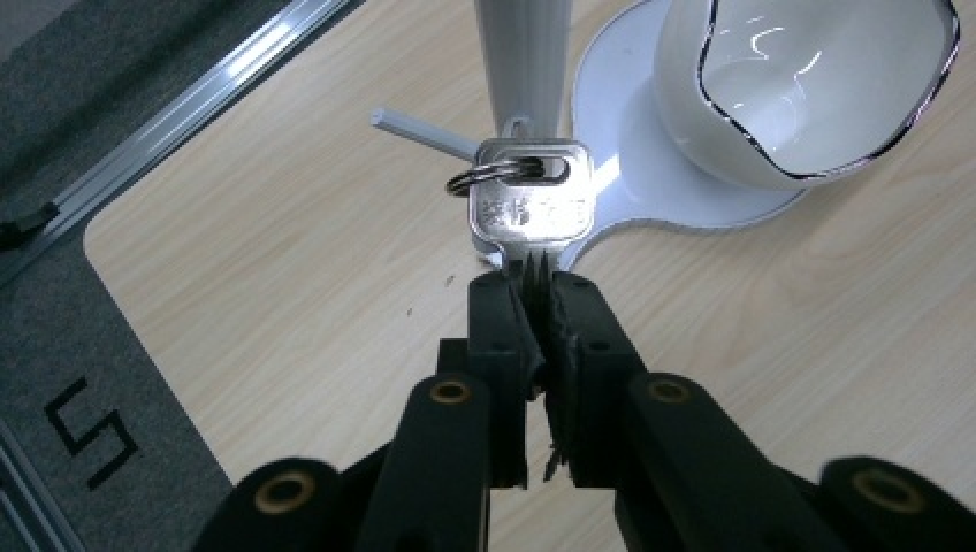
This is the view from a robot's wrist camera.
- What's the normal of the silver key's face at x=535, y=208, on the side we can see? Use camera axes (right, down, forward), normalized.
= (0.02, 0.11, -0.99)
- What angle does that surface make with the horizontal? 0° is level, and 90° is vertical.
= 18°.
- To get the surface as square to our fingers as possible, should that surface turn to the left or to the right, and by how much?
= Turn it left by 1°.
